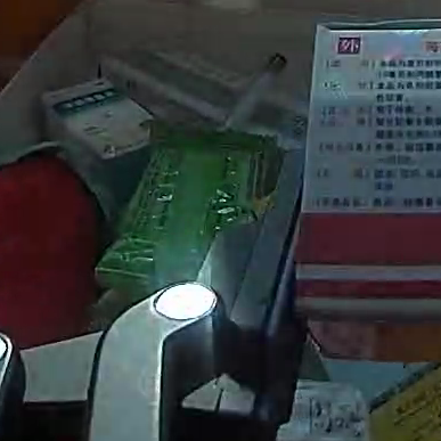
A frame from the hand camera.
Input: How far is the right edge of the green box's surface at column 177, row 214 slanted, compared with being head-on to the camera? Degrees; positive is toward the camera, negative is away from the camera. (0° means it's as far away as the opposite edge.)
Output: 5
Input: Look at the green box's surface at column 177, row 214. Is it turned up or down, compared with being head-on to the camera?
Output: Up
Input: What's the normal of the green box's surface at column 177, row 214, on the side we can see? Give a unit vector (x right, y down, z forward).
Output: (-0.02, -0.81, -0.59)
